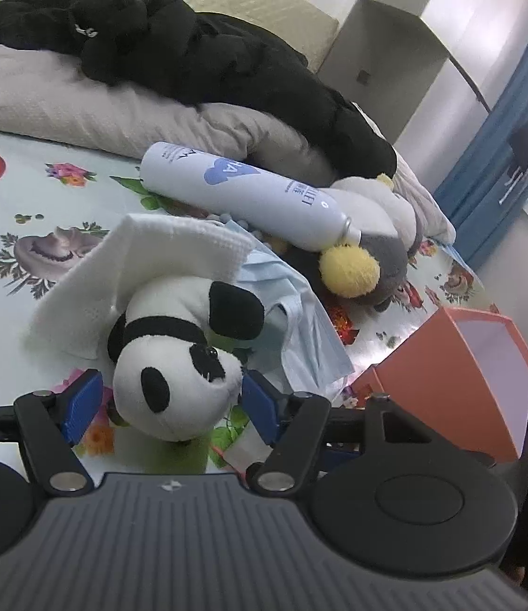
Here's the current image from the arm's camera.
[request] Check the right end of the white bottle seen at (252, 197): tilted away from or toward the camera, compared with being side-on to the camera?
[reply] Toward the camera
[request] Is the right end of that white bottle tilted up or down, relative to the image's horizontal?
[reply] Down
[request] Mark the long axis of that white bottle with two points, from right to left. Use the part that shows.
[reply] (359, 241) and (141, 161)
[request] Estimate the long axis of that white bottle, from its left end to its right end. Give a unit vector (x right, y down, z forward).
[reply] x=0.90, y=0.42, z=-0.12
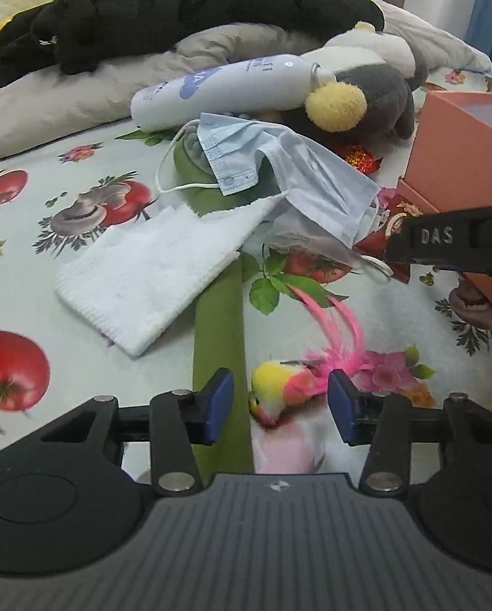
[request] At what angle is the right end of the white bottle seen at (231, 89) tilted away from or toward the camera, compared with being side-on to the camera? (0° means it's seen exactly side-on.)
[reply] 27° toward the camera
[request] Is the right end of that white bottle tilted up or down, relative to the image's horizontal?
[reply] Up
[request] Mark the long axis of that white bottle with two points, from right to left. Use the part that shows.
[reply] (335, 75) and (131, 115)
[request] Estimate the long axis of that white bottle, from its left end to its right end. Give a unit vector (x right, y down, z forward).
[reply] x=0.91, y=0.06, z=-0.42
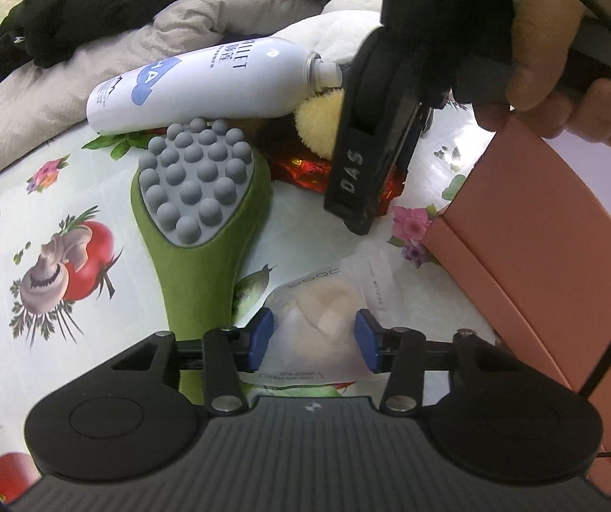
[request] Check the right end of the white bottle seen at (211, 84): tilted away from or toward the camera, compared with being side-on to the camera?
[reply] Toward the camera
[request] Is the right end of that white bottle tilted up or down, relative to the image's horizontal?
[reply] Up
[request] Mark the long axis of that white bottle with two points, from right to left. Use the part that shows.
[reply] (341, 73) and (87, 118)
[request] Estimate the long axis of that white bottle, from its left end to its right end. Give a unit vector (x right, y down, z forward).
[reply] x=0.97, y=0.09, z=-0.22
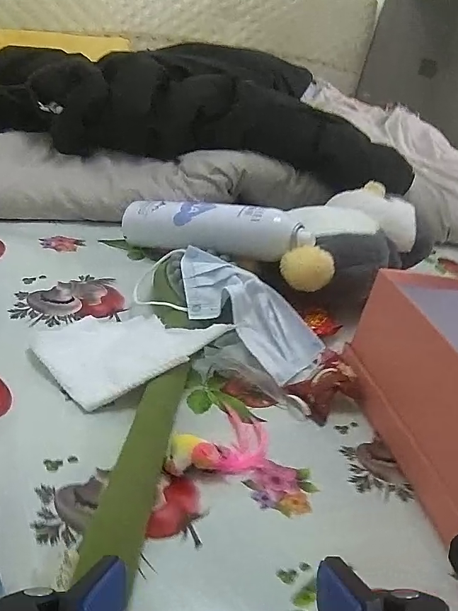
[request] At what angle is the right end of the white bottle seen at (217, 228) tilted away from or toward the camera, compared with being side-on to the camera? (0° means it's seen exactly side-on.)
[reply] 29° toward the camera
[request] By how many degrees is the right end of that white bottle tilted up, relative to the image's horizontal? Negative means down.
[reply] -6
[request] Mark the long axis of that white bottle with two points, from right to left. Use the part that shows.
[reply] (313, 240) and (122, 220)
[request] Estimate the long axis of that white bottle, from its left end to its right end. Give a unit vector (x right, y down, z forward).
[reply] x=0.89, y=0.17, z=-0.43
